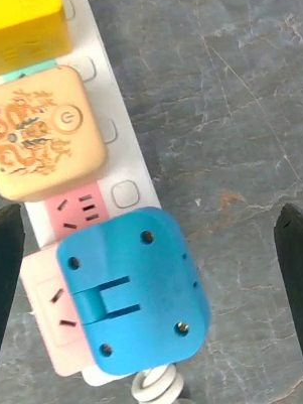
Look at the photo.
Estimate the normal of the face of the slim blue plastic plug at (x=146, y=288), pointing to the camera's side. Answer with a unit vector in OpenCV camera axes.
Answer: [-0.28, 0.11, -0.95]
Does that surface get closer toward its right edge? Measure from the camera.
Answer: yes
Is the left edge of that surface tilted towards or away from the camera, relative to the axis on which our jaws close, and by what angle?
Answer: away from the camera by 16°
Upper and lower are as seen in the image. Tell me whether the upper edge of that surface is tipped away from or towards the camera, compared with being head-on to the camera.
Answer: towards the camera
